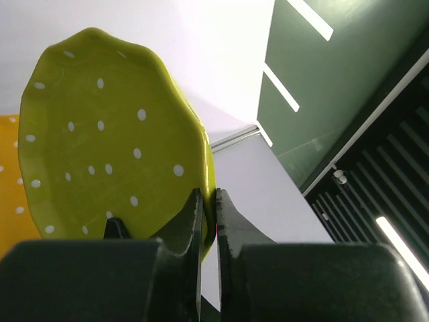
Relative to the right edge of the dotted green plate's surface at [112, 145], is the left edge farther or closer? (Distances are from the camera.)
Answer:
farther
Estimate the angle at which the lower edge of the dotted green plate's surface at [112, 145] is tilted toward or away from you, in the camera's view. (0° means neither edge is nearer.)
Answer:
away from me by 6°
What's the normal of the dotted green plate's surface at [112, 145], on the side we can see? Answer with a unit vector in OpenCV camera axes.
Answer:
x=-0.49, y=0.10, z=-0.87
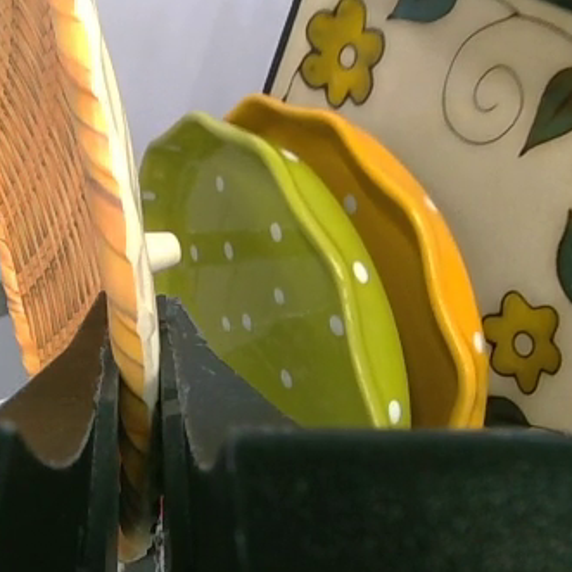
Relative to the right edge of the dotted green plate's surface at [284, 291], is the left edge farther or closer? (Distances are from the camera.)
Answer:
farther
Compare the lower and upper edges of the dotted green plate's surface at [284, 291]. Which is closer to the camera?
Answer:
the upper edge
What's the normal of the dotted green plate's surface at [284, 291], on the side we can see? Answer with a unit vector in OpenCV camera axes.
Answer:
x=-0.88, y=0.24, z=-0.41
